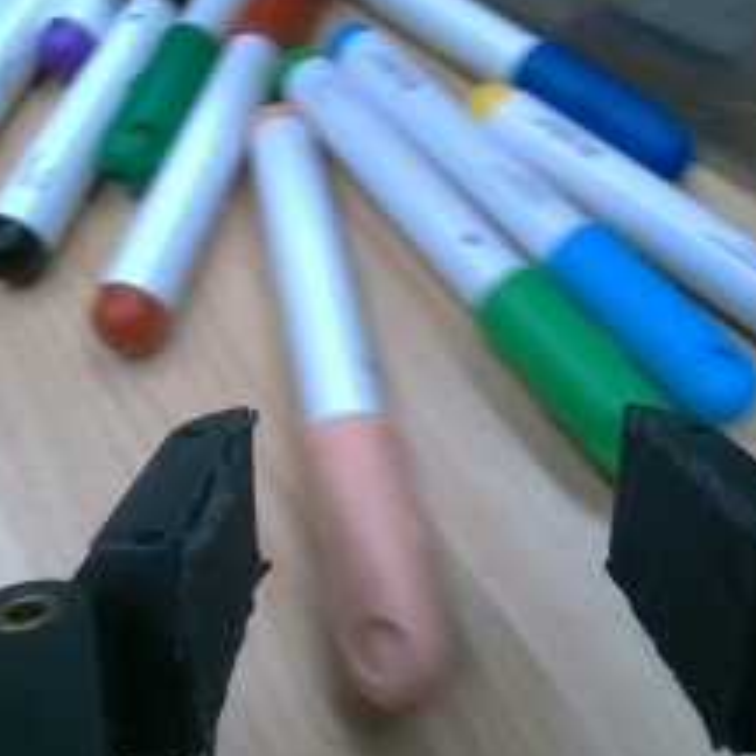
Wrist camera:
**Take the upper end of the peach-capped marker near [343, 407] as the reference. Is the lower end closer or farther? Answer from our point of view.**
Closer

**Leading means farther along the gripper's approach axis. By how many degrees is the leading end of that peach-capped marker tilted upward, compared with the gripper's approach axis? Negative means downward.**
43

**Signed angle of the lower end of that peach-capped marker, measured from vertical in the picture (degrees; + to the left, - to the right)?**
-13

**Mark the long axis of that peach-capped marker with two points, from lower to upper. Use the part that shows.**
[412, 707] and [274, 105]

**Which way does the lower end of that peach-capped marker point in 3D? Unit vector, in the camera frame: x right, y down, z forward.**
(0.22, 0.84, -0.50)

